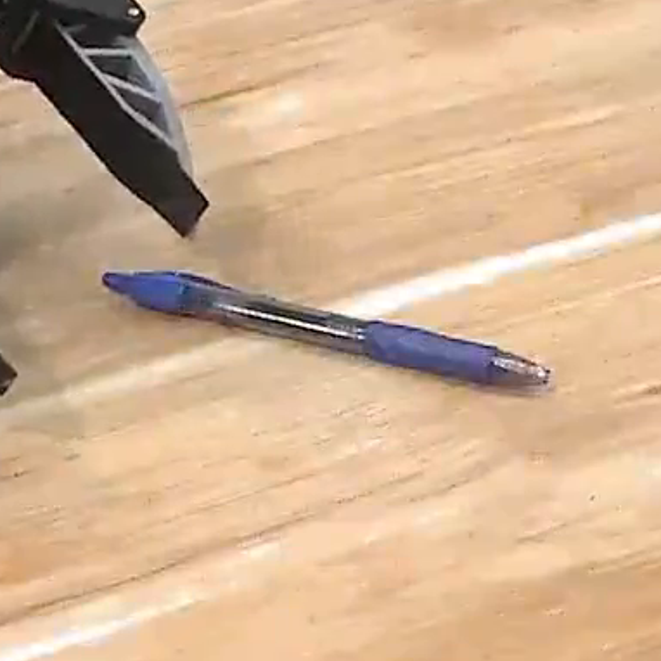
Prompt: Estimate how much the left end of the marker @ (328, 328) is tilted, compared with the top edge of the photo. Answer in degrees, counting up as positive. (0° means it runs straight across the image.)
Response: 13

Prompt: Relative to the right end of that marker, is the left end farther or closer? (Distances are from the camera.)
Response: farther

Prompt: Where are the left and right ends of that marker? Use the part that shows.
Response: (103, 275) and (550, 380)

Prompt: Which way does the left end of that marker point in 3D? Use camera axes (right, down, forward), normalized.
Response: (-0.90, -0.21, 0.38)

